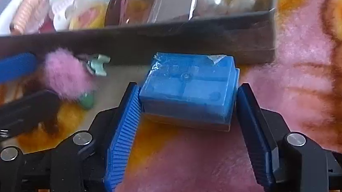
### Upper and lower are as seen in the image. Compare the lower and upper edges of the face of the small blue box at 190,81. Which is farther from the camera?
The upper edge.

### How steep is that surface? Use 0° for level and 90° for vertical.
9°.

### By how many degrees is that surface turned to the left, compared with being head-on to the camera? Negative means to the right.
13

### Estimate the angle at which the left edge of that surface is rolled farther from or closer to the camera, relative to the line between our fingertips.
11° farther from the camera.

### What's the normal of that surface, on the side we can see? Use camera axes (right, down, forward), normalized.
(-0.23, -0.56, -0.80)

